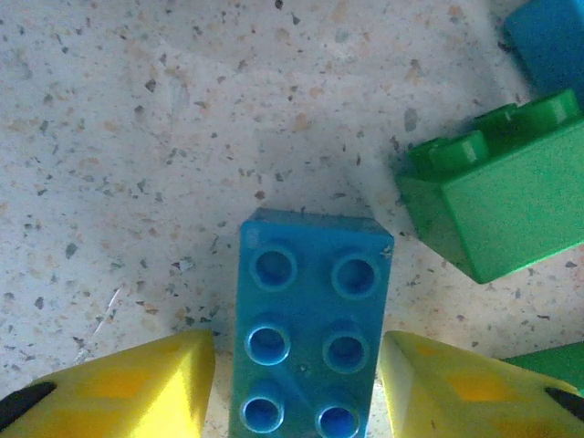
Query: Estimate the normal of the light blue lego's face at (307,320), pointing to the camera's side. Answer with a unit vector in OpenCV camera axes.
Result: [-0.05, 0.18, -0.98]
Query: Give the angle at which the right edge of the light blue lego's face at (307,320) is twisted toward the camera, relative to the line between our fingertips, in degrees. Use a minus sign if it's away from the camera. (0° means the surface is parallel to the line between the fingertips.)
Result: 2
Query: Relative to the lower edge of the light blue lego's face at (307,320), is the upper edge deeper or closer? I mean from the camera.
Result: Closer.
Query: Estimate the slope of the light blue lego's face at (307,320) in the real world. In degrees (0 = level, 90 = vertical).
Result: 1 degree.
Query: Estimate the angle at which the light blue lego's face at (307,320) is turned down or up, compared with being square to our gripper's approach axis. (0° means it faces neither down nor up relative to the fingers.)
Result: Up by 16 degrees.
